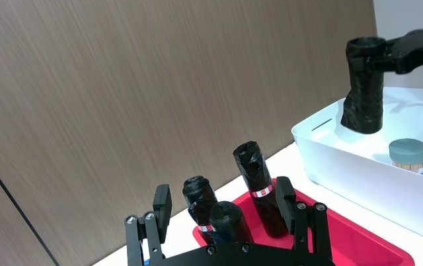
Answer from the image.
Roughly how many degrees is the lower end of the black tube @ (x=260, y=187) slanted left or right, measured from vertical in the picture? right by 20 degrees
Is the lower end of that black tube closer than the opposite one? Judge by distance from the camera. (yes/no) no
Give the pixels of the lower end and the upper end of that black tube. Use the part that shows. (x=278, y=236) and (x=244, y=143)
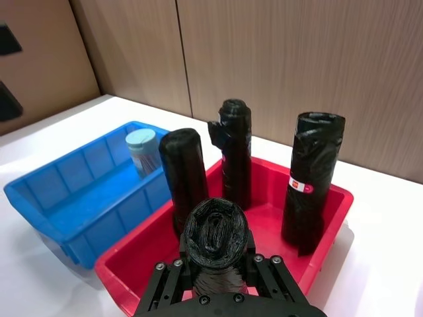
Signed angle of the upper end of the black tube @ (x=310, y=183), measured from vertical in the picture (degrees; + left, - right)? -11
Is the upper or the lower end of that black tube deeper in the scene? the lower end
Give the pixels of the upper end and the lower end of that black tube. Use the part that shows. (x=323, y=113) and (x=296, y=254)
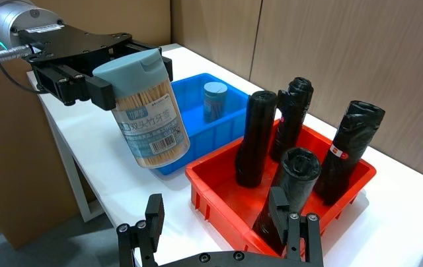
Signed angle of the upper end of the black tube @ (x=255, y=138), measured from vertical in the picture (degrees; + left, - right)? -12
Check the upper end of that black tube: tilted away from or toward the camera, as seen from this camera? toward the camera
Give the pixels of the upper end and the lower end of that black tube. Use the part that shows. (x=265, y=90) and (x=245, y=186)
